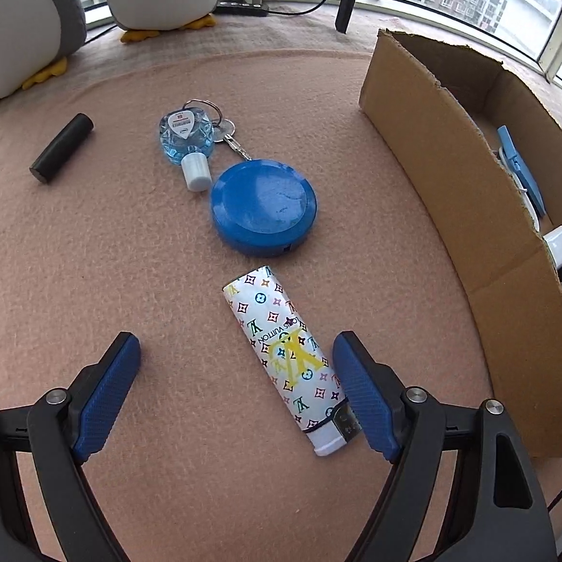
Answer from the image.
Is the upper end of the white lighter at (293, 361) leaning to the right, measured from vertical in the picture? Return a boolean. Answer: false
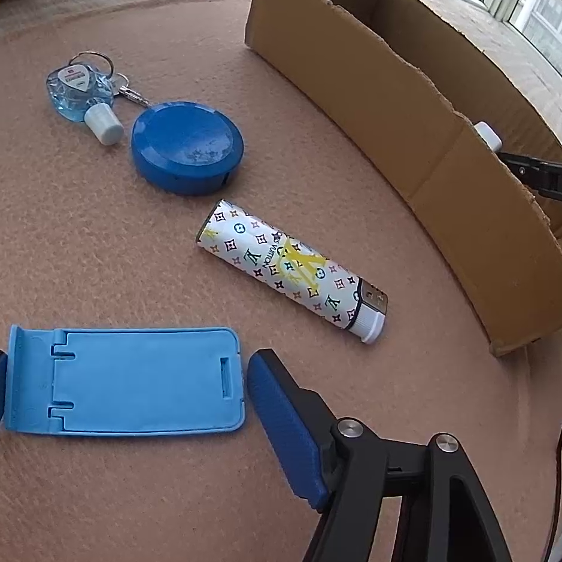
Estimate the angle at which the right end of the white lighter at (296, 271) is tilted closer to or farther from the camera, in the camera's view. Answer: 10 degrees farther
